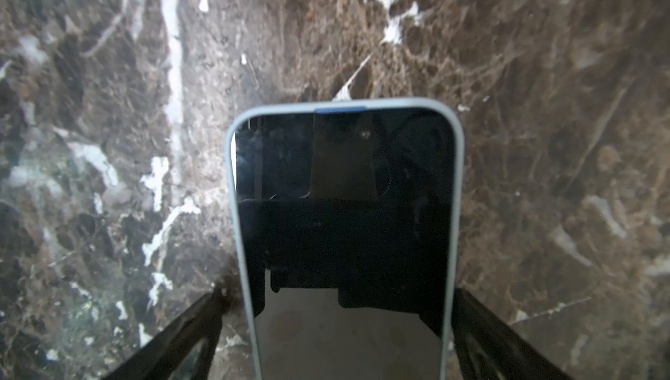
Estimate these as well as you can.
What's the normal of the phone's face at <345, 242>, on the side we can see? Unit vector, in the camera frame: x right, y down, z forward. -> (-0.01, 0.31, -0.95)
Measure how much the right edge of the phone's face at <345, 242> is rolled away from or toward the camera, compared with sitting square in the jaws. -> Toward by 1 degree
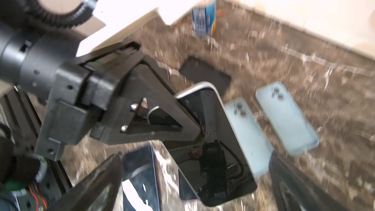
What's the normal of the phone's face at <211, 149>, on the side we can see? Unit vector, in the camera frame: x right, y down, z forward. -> (0.01, 0.54, -0.84)
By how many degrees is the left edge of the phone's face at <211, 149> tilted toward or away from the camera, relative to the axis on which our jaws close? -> Toward by 3 degrees
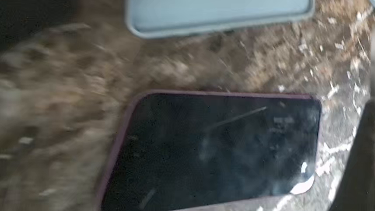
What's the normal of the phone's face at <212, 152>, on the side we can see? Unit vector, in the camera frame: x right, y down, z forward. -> (0.08, 0.06, -1.00)
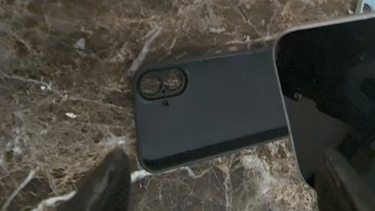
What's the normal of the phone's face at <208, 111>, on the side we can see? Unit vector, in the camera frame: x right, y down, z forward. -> (0.17, -0.10, -0.98)
